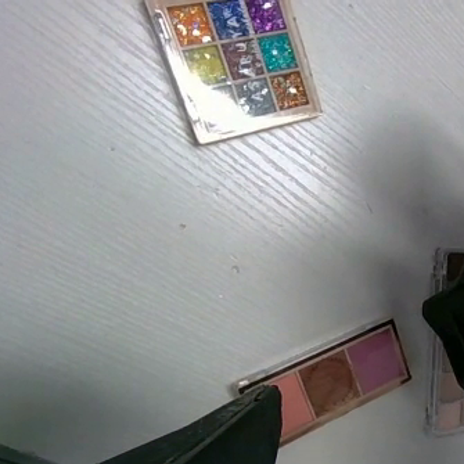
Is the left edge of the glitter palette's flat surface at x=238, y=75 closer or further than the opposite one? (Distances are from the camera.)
closer
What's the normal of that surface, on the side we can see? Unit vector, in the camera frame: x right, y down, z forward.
(0.17, 0.02, -0.99)
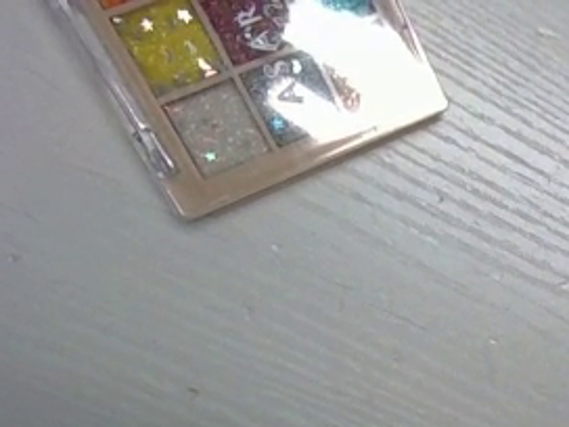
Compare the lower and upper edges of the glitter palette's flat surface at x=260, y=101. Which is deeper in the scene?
upper
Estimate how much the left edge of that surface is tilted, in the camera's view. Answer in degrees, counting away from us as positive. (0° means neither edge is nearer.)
4
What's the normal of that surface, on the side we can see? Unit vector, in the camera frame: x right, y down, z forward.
(-0.06, -0.08, -1.00)
